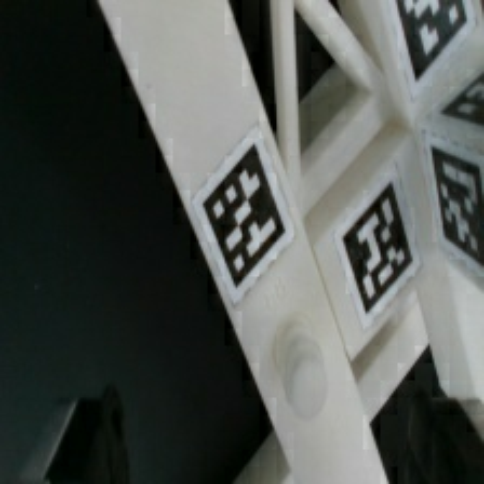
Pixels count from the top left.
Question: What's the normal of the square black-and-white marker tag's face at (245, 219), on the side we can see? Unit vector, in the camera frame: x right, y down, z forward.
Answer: (0.15, 0.29, -0.95)

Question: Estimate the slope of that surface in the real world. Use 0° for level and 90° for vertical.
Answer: 1°.

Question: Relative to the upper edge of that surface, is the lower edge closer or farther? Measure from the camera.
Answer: Farther.

